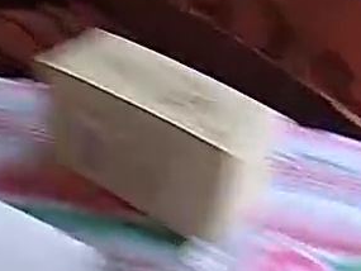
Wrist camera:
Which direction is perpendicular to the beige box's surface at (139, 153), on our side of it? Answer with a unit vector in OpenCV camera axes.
[-0.52, 0.33, -0.79]

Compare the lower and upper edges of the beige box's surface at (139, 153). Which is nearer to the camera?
upper

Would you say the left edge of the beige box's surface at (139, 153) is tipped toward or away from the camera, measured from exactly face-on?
away

